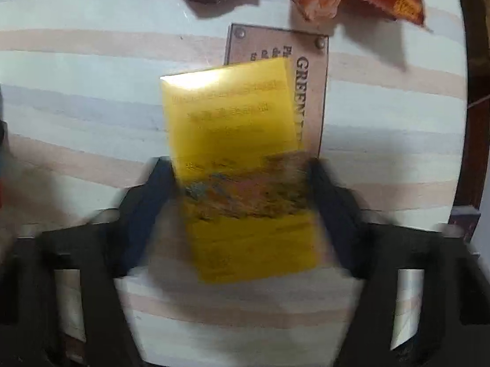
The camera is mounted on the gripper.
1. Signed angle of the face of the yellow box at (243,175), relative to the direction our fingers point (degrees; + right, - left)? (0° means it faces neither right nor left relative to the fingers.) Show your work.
Normal (right, down, forward): (0.03, 0.25, -0.97)
Fingers: (-0.03, -0.55, 0.83)
Result: 0
